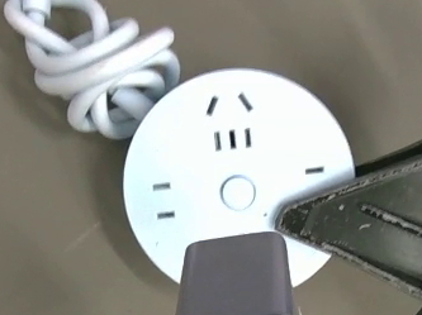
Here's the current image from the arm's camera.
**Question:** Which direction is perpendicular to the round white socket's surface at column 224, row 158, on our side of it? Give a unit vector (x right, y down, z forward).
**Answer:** x=-0.10, y=0.07, z=-0.99

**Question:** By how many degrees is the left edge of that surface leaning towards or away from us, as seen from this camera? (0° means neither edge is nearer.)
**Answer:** 4° away

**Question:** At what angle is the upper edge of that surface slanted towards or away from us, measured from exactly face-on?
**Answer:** 4° towards

